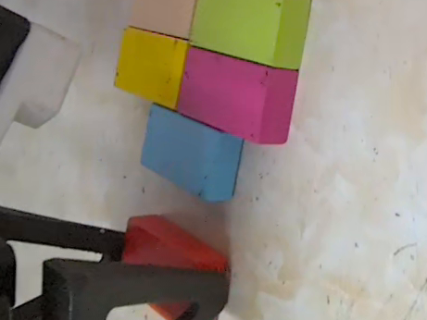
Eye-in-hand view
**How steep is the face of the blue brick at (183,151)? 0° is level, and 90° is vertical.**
0 degrees

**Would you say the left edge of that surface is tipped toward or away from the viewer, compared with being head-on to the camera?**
away

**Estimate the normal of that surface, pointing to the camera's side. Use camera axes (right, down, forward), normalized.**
(-0.83, -0.02, -0.56)

